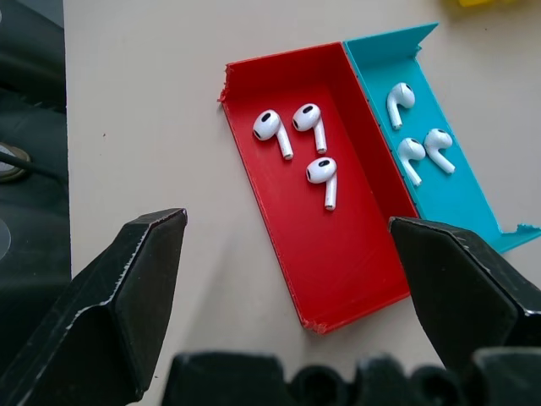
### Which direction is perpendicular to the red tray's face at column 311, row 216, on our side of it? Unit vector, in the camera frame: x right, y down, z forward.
[0.17, -0.26, -0.95]

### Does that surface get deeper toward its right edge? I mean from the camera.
yep

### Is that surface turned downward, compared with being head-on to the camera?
nope

